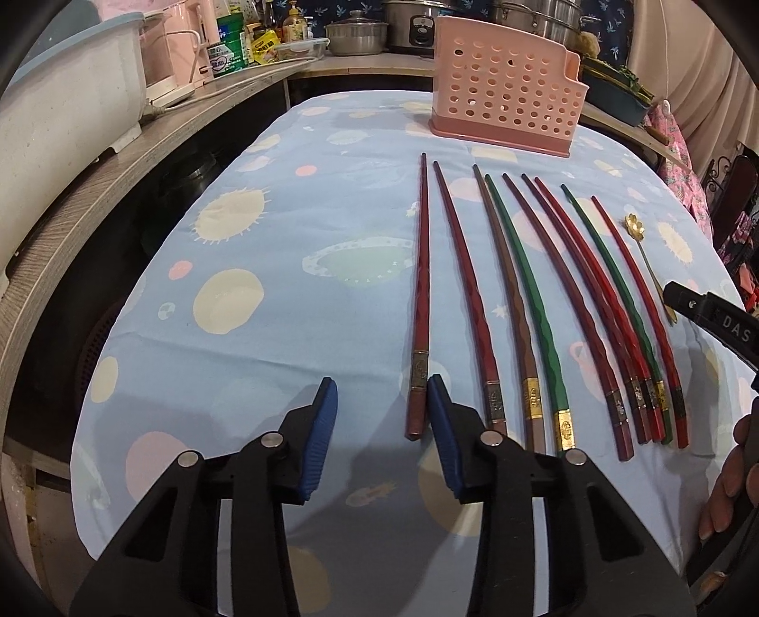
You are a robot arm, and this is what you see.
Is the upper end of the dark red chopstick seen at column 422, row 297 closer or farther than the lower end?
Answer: Farther
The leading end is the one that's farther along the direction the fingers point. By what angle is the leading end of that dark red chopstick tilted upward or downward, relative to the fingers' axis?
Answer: 40° upward
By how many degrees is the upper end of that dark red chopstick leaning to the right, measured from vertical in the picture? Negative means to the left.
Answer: 2
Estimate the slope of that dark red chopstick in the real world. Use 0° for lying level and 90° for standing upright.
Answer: 0°
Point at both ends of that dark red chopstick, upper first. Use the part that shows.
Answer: column 423, row 153 and column 413, row 440
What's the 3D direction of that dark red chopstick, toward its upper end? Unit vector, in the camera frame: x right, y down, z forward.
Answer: [0.11, -0.82, 0.56]
